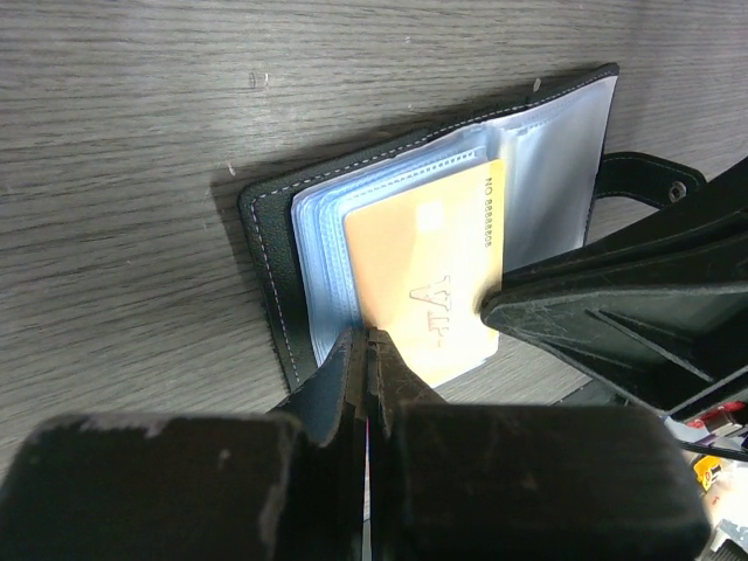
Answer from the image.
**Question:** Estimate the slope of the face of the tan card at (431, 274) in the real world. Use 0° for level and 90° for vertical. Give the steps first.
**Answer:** Normal (right, down, forward): [0.46, 0.43, -0.78]
Up: [0.56, 0.40, -0.72]
Result: 7°

